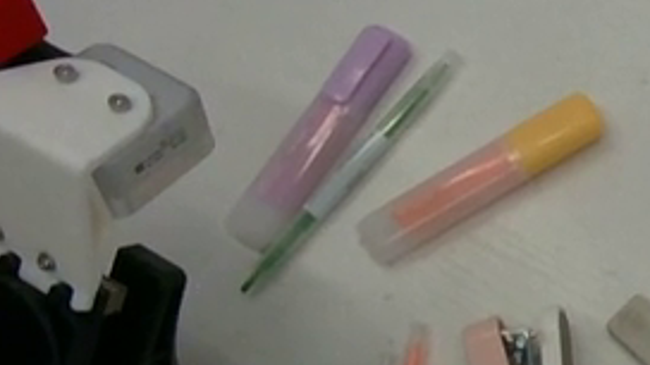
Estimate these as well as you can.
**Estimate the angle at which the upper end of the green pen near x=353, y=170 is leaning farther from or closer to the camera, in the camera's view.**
6 deg farther

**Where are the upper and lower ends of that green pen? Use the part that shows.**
x=457, y=55 and x=244, y=291

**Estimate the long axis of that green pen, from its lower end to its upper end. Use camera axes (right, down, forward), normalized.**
x=0.64, y=-0.76, z=0.08

